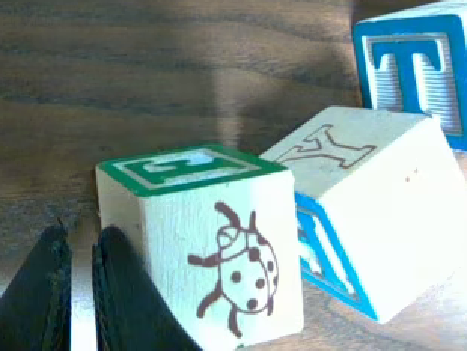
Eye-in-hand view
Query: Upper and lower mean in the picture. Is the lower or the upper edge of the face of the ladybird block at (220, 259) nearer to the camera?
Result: Upper.
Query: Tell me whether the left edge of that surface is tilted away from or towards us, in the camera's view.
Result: Towards.
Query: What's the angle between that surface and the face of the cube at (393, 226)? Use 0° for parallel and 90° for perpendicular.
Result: 2 deg.
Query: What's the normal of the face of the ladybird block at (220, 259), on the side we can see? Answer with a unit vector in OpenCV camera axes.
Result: (0.46, 0.17, -0.87)
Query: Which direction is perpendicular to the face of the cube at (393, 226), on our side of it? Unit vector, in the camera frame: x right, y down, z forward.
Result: (0.49, 0.18, -0.85)
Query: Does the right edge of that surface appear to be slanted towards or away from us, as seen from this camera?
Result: Away.
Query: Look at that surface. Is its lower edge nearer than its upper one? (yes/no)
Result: No.
